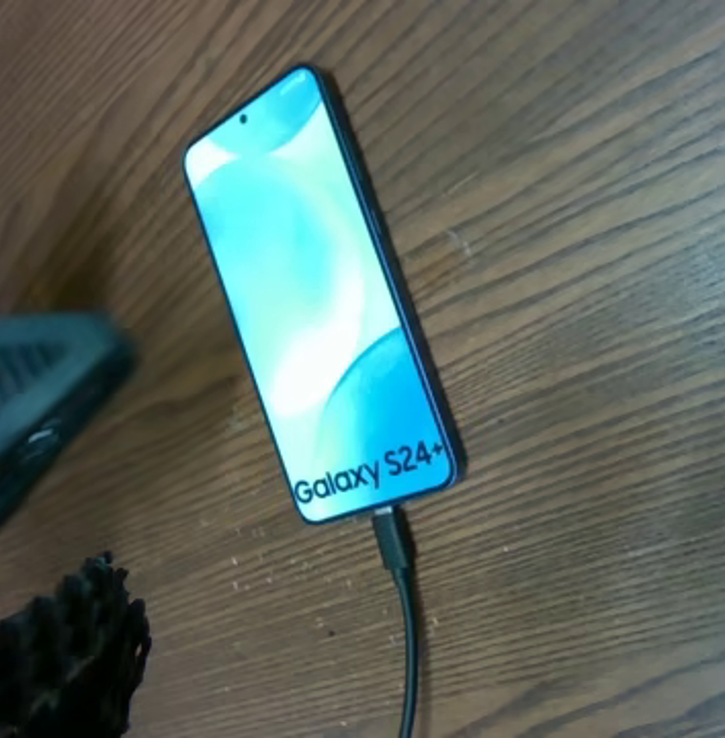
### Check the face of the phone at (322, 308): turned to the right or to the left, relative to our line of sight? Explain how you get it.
Normal (right, down, forward): [-0.59, 0.11, -0.80]
Result: Left.

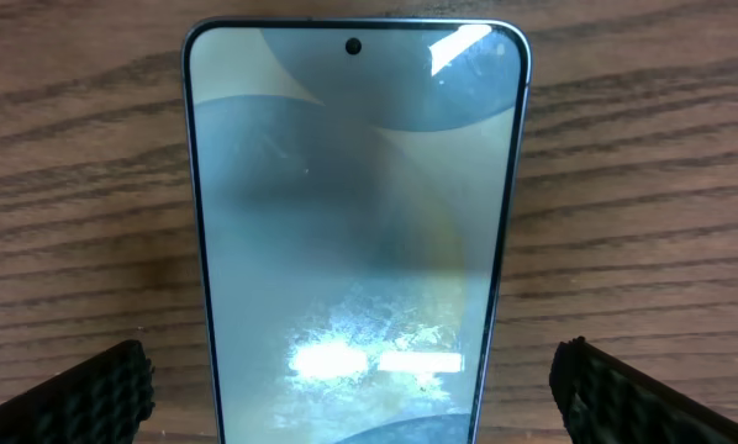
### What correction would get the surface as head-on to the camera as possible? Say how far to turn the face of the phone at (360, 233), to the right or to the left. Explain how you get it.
Normal (right, down, forward): [0.03, 0.30, -0.95]
Result: Turn it left by 1°.

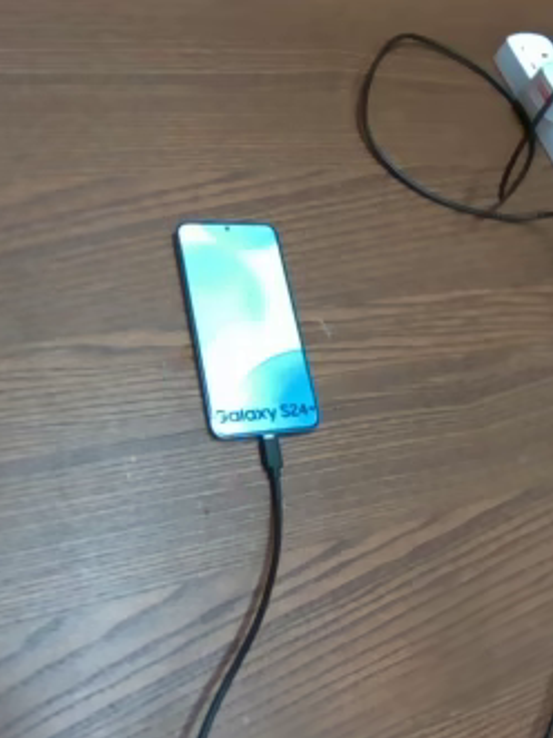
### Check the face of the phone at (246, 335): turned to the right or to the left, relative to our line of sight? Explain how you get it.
Normal (right, down, forward): [0.32, -0.39, -0.86]
Result: Right.

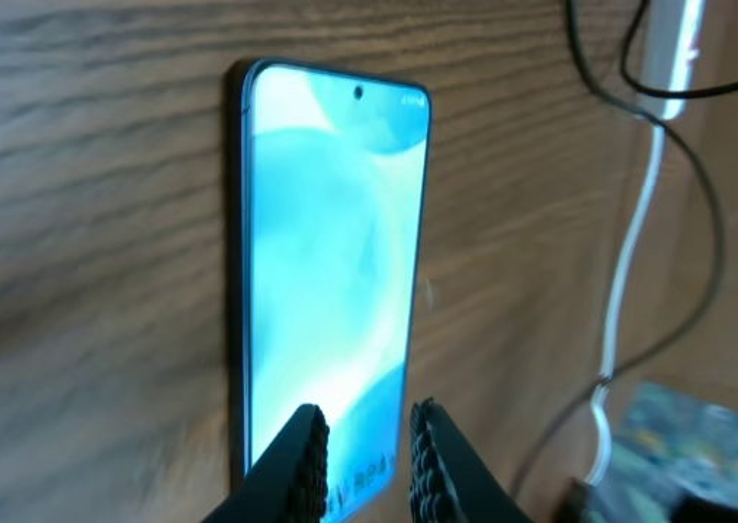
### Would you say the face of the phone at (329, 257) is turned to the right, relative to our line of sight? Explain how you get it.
Normal (right, down, forward): [0.75, 0.23, -0.62]
Result: Yes.

